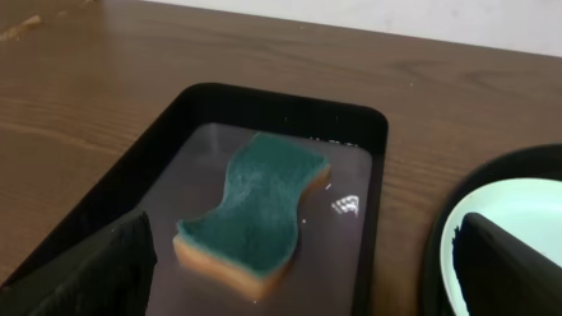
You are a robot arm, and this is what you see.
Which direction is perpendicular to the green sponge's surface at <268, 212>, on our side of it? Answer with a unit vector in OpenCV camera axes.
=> (0.15, -0.71, -0.68)
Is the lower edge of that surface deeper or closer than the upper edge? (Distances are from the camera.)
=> closer
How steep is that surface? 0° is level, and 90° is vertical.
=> 9 deg
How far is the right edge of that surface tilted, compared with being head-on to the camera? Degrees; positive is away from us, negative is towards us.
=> 9
